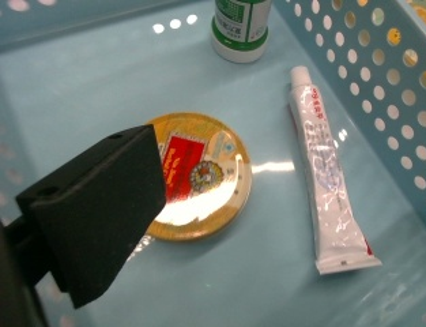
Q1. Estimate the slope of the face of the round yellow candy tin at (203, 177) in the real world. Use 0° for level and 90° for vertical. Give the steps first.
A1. Normal (right, down, forward): [-0.04, -0.32, -0.95]
Up: [-0.05, -0.34, -0.94]
Result: 2 deg

